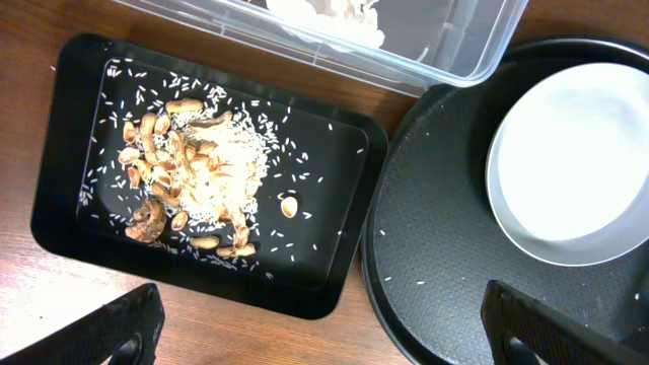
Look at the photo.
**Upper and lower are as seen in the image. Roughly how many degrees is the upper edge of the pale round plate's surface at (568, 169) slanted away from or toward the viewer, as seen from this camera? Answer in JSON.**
{"direction": "toward", "degrees": 10}

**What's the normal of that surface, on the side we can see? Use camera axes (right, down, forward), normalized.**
[0.02, 0.17, -0.99]

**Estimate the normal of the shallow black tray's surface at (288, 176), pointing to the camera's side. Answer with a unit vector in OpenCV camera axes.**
[0.03, 0.15, -0.99]

